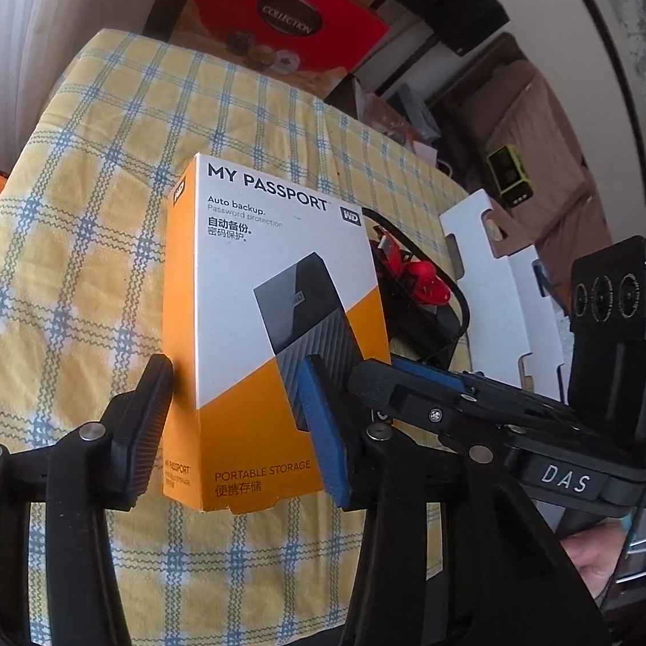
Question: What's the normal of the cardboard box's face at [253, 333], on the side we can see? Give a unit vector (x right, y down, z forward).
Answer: x=0.65, y=-0.24, z=-0.72

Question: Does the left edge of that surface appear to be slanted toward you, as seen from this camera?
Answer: yes

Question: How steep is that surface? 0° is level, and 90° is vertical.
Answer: 3°

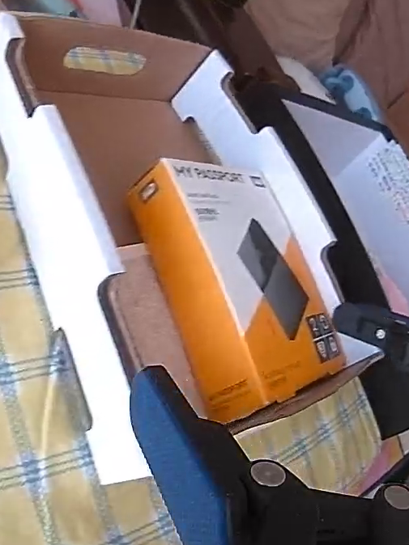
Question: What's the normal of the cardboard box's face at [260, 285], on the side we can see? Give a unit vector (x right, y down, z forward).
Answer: x=0.67, y=-0.47, z=-0.58

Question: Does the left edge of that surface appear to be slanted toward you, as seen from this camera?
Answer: yes

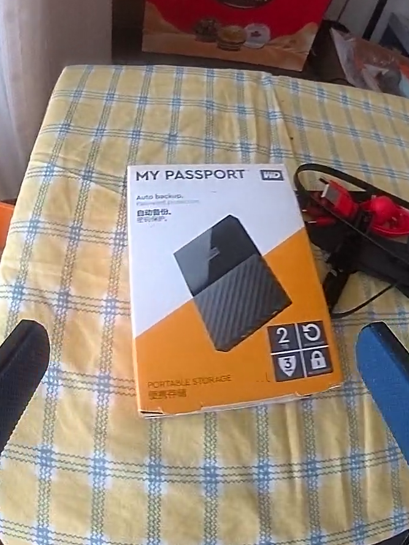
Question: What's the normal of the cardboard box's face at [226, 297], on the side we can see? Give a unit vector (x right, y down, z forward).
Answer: x=0.14, y=-0.42, z=-0.90

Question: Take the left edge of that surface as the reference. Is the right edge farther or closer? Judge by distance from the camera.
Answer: farther

